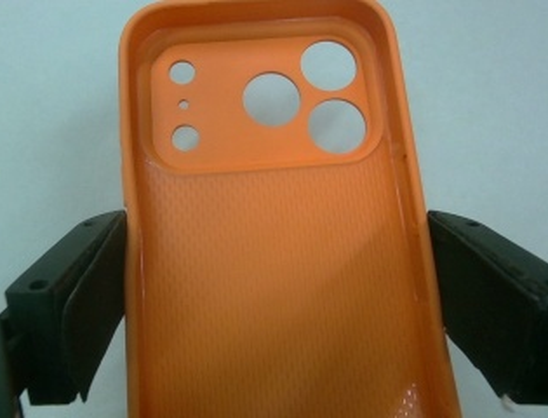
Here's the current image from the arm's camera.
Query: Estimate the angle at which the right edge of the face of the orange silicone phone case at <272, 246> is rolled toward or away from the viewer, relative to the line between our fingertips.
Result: 0°
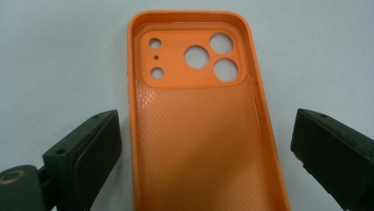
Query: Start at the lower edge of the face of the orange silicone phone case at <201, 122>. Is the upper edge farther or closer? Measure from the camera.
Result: farther
